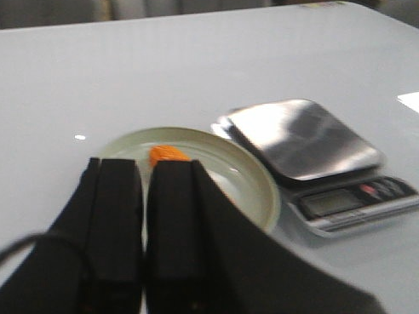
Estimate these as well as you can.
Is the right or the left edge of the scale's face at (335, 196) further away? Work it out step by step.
Normal (right, down, forward): x=0.16, y=-0.71, z=-0.68
Result: the right edge

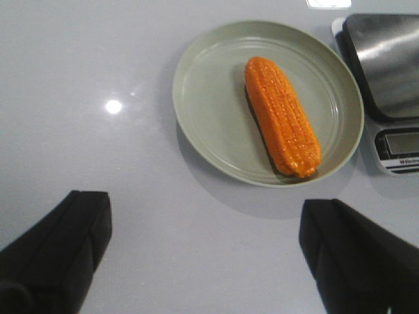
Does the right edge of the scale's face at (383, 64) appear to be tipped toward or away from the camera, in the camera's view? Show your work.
Normal (right, down, forward): x=0.14, y=-0.36, z=-0.92
Result: away from the camera

